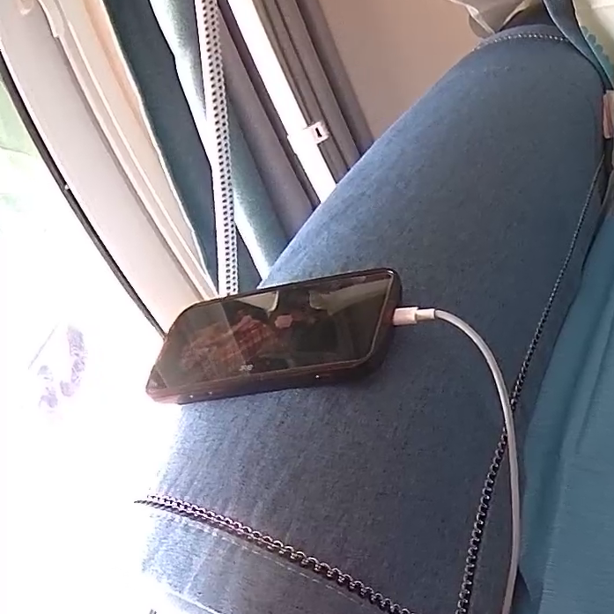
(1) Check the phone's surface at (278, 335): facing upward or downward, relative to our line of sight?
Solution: up
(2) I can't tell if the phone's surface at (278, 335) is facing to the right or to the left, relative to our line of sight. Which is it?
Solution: left
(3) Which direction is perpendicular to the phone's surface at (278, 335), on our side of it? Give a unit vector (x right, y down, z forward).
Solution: [-0.37, -0.73, -0.58]
